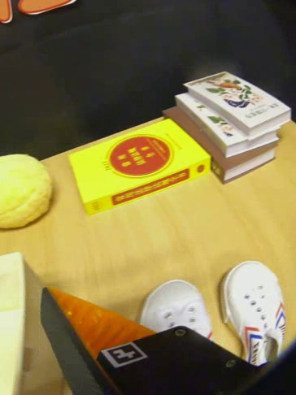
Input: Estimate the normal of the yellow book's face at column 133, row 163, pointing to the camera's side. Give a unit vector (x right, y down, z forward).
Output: (-0.10, -0.66, -0.75)
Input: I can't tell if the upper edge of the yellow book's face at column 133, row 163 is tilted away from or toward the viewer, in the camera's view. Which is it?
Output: away
